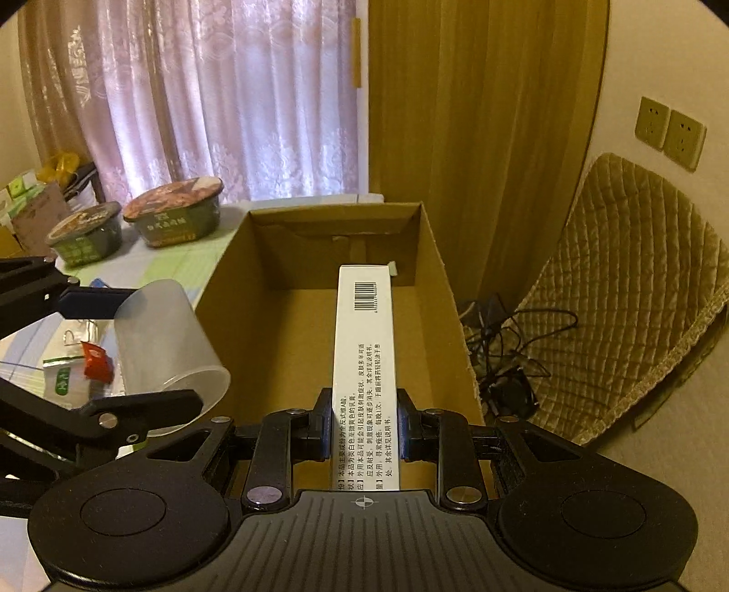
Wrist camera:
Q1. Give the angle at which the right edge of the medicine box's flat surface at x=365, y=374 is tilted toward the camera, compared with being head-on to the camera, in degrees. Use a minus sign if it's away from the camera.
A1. 1

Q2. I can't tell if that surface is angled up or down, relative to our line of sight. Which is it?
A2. Up

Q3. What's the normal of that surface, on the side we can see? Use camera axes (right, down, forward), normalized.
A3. (-0.01, -0.61, -0.79)

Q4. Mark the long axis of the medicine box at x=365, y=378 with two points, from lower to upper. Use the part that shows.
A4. x=366, y=490 and x=365, y=265

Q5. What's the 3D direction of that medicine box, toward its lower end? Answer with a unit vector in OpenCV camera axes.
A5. (0.00, 0.79, -0.61)

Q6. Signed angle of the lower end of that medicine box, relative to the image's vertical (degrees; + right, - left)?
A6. 0

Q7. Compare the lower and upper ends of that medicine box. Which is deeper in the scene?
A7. The upper end

